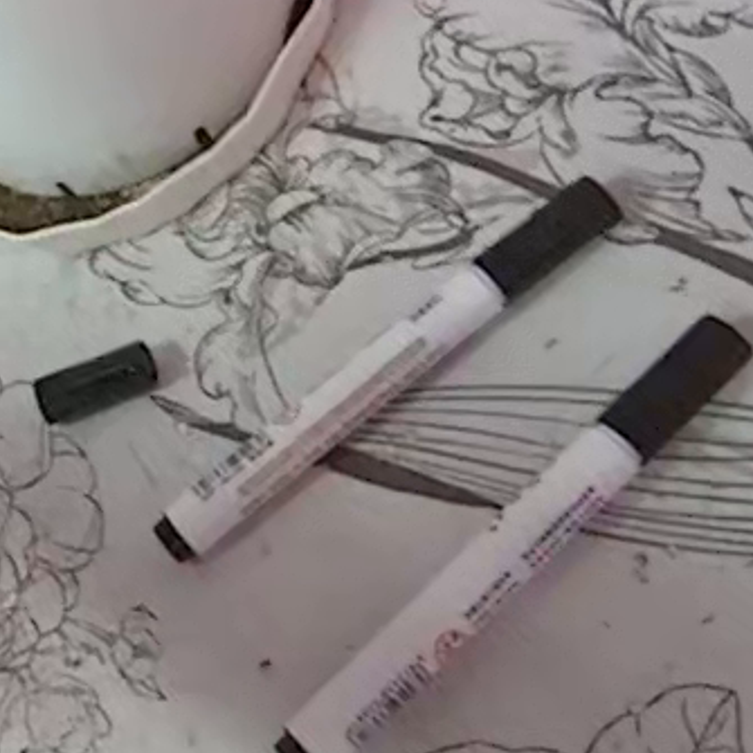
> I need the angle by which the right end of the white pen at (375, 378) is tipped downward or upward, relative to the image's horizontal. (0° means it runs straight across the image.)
40° up
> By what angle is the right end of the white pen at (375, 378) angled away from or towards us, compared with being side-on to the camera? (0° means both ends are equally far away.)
6° away
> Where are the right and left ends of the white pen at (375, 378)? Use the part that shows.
(603, 187) and (166, 552)
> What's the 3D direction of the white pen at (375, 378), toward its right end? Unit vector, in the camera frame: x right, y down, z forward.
x=0.76, y=-0.65, z=0.10
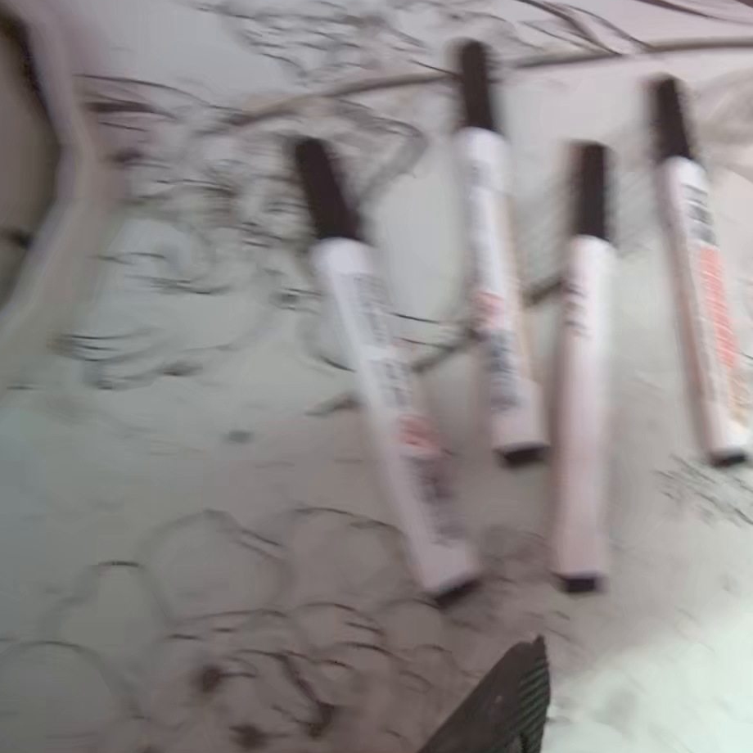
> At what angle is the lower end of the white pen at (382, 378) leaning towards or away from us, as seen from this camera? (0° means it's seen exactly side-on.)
16° towards
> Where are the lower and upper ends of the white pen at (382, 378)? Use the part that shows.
(453, 596) and (305, 138)
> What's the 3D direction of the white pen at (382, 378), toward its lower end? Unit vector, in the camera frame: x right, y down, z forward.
x=0.28, y=0.93, z=-0.25
